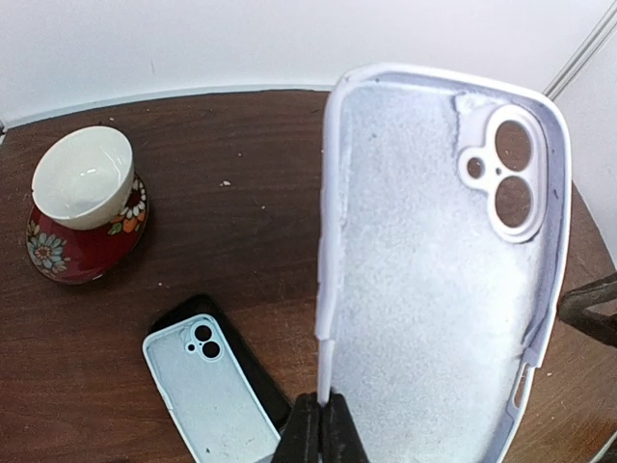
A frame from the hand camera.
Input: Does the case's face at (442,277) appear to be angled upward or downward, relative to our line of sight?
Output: downward
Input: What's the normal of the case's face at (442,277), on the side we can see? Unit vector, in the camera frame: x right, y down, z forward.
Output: x=-0.02, y=0.14, z=-0.99
